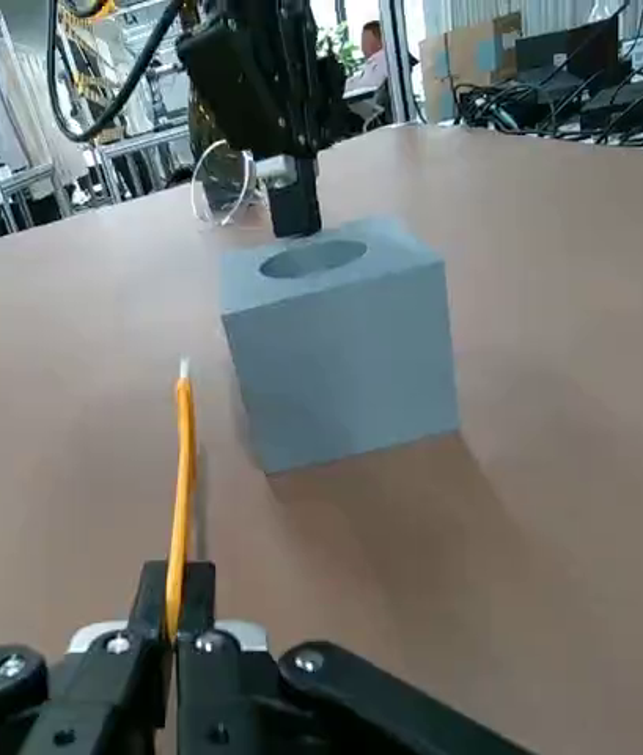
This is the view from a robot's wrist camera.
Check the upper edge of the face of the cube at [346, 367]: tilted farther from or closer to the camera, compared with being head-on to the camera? Closer
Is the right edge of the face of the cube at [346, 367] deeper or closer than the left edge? Deeper
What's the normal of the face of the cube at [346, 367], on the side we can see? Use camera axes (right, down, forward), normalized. (0.19, 0.46, -0.87)
